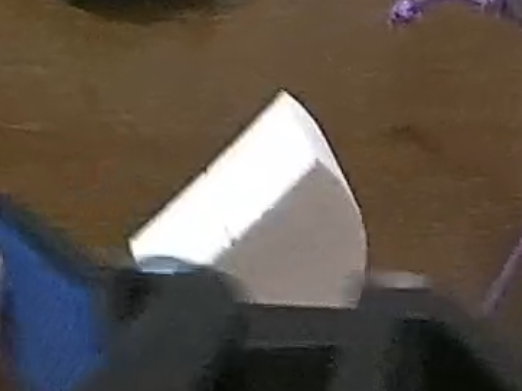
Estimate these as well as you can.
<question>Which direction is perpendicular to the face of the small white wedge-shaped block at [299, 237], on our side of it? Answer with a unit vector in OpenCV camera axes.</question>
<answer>x=0.53, y=0.31, z=-0.79</answer>
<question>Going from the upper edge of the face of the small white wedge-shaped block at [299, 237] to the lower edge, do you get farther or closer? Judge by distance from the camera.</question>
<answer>farther</answer>
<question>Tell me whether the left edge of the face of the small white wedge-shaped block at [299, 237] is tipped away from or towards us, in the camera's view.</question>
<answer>towards us</answer>
